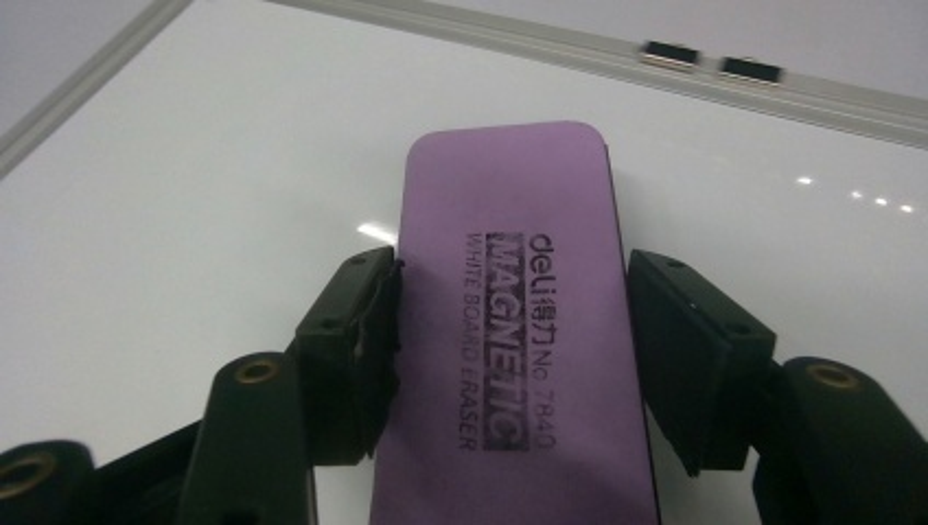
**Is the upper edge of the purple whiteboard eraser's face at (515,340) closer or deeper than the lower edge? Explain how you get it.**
Normal (right, down, forward): x=-0.14, y=-0.40, z=-0.91
Result: Deeper.

